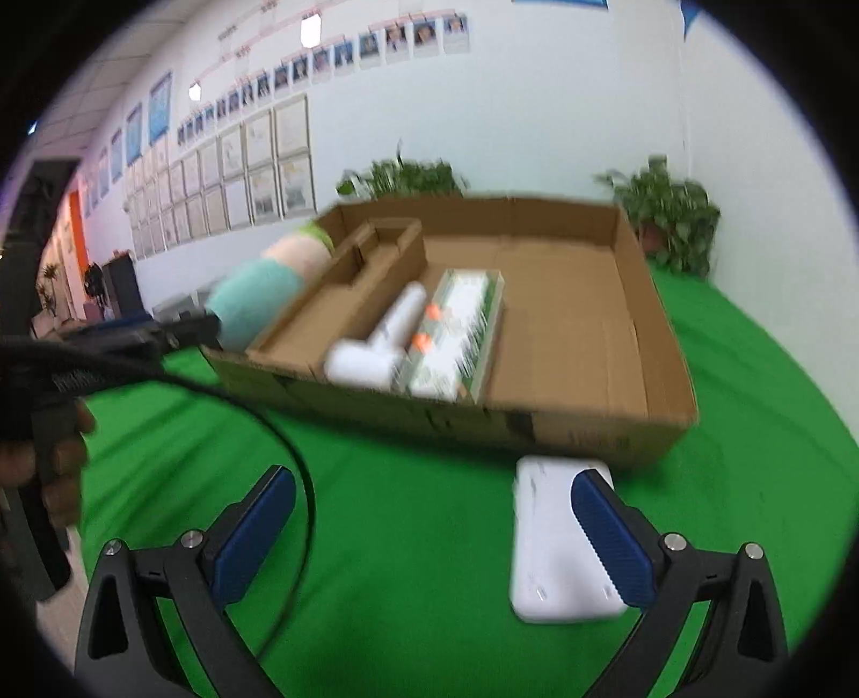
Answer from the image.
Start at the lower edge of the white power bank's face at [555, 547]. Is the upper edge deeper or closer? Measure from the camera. Deeper.
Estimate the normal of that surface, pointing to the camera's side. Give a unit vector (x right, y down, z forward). (-0.10, -0.87, -0.48)
